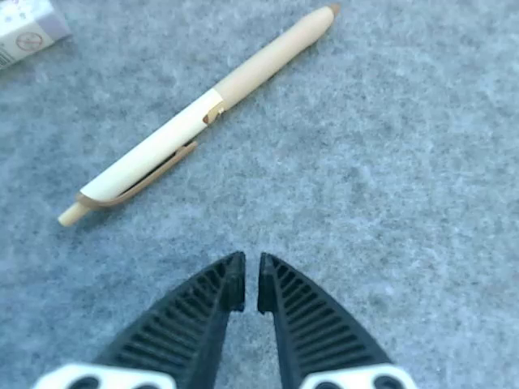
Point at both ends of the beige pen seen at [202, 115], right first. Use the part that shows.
[339, 3] and [64, 227]
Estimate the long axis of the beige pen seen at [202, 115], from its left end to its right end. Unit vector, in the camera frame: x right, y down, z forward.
x=0.74, y=-0.66, z=0.12
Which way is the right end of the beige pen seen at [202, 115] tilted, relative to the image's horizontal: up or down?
up
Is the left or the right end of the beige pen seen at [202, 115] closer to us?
left
